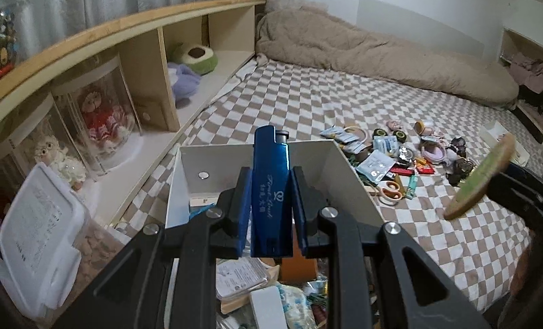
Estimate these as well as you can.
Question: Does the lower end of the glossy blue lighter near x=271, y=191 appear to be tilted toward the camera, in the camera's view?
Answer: Yes.

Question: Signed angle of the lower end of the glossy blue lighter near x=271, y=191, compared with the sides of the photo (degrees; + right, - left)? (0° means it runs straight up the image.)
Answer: 1

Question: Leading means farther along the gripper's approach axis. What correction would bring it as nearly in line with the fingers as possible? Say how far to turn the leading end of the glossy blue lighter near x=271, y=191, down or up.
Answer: Turn it down by 40 deg.

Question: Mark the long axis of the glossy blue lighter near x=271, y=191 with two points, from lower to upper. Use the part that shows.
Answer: x=272, y=257 and x=271, y=125

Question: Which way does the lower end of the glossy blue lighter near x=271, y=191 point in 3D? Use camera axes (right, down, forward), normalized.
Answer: x=0.01, y=0.92, z=-0.39

